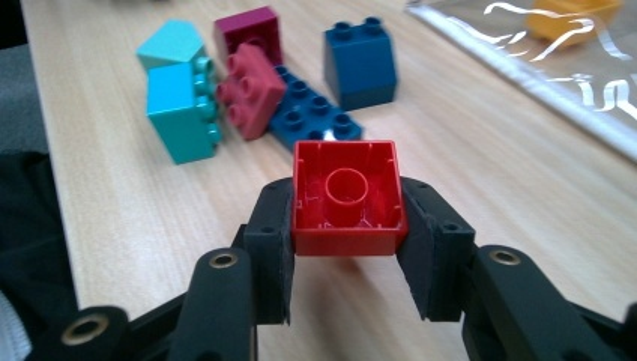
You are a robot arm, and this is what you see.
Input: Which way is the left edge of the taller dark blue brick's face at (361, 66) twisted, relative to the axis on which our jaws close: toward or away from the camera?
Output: toward the camera
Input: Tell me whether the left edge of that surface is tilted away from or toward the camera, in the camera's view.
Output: toward the camera
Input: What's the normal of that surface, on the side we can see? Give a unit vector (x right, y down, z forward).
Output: (0.16, 0.18, -0.97)
